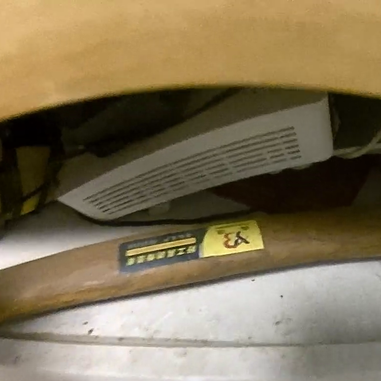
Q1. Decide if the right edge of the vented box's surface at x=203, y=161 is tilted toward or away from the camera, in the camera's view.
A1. Toward.

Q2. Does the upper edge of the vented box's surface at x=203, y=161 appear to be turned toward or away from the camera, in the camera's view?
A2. Toward.

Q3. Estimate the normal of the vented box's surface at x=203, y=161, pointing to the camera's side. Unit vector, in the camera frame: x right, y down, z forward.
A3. [-0.12, 0.77, -0.63]

